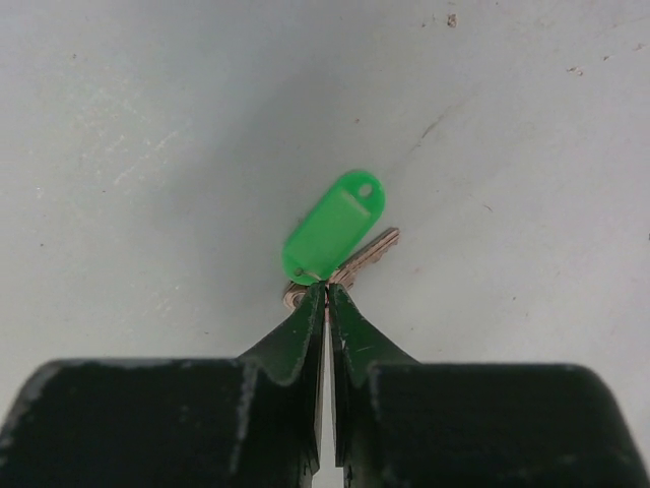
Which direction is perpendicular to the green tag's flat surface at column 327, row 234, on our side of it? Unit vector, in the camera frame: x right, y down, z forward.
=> (0.16, 0.29, -0.94)
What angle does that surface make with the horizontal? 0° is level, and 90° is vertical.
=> 7 degrees
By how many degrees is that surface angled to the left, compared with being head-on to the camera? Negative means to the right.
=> -10
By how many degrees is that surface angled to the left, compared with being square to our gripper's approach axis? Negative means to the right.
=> -12
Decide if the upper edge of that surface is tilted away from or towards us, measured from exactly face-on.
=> towards
